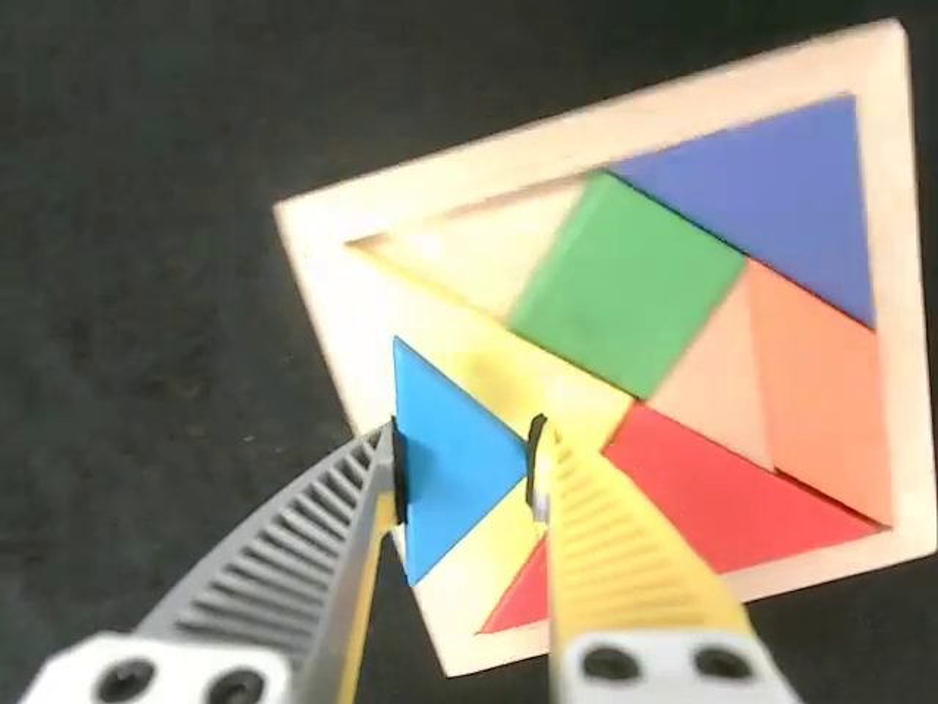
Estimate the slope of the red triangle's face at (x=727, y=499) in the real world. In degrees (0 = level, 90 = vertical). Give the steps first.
Normal (right, down, forward): (0.05, 0.33, -0.94)
Up: (0.04, 0.30, -0.95)
Result: 2 degrees
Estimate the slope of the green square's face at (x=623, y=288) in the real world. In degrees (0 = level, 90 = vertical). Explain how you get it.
Normal (right, down, forward): (0.05, 0.31, -0.95)
Up: (0.04, 0.30, -0.95)
Result: 1 degree
